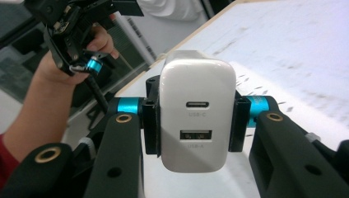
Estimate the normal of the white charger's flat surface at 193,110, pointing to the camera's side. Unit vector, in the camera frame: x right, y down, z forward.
x=0.05, y=0.28, z=-0.96

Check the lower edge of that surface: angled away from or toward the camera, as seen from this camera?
away from the camera

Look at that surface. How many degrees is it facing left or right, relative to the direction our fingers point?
3 degrees right

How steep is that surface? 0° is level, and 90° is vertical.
73 degrees

